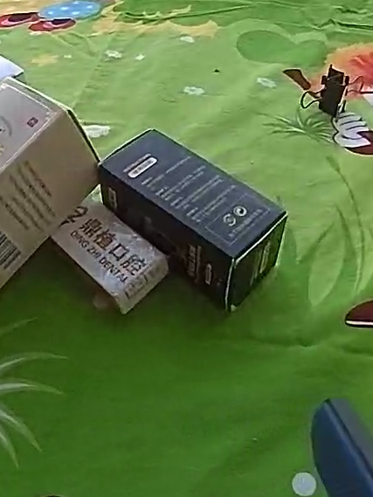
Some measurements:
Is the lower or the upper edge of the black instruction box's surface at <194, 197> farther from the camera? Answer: Upper
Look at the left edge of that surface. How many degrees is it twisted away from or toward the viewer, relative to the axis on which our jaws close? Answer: Away by 2 deg
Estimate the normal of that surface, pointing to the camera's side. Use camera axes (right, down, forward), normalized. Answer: x=0.02, y=-0.62, z=-0.79
